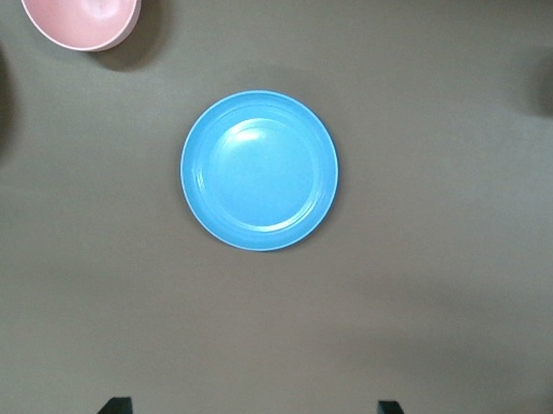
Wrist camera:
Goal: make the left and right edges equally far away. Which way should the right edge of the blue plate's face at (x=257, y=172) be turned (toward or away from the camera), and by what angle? Turn it away from the camera by 6°.
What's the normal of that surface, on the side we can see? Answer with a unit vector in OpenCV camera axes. (-0.07, 0.10, -0.99)
